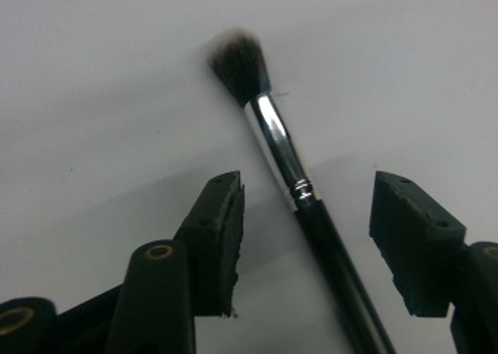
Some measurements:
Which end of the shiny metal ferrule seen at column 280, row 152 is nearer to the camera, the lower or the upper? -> lower
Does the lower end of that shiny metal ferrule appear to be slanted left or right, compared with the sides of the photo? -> right
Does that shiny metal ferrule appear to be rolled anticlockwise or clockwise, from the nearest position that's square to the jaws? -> anticlockwise
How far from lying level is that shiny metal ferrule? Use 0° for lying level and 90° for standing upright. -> 0 deg
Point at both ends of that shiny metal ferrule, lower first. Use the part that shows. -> column 305, row 206 and column 255, row 98
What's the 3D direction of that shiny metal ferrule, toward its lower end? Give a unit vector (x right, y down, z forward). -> (0.40, 0.90, -0.18)
